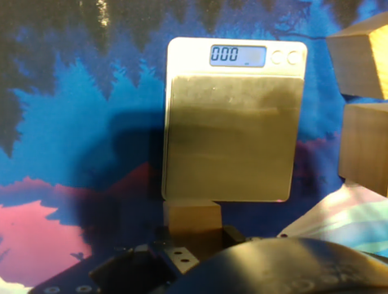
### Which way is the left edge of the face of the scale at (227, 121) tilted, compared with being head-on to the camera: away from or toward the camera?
Toward.

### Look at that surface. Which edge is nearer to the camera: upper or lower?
Upper.

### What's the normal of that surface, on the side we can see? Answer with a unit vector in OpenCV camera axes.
[0.23, 0.22, -0.95]

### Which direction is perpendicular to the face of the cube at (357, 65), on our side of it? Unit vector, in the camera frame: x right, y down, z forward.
[-0.92, 0.37, -0.13]

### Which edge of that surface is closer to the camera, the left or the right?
Right.

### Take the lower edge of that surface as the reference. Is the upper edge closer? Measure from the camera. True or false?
True.

